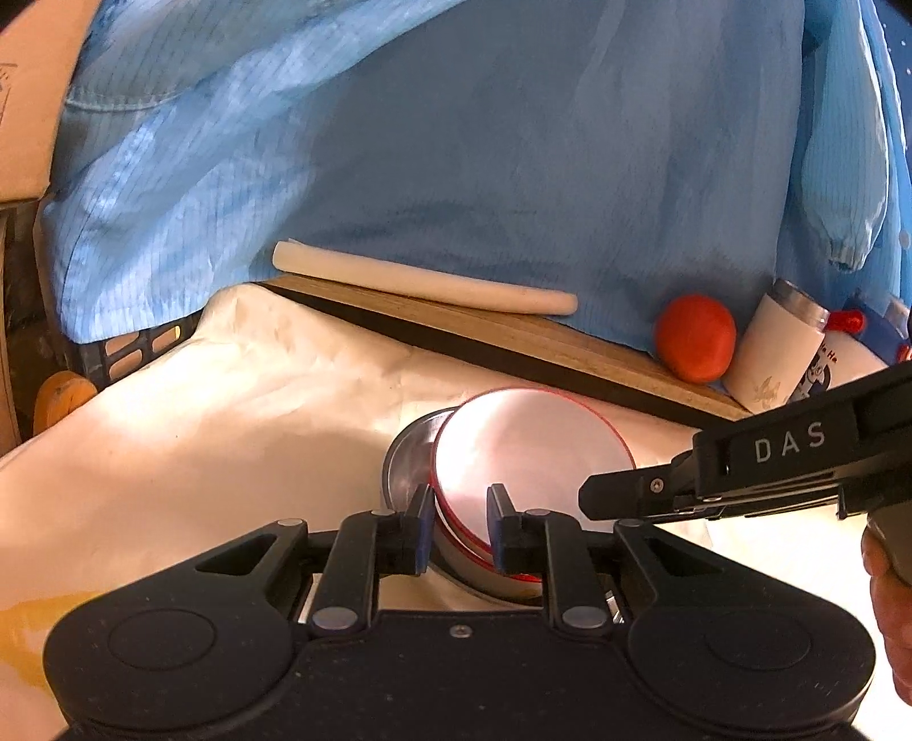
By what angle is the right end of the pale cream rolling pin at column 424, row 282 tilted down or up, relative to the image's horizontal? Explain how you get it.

Ends: right column 575, row 314; left column 272, row 260
Result: 10 deg down

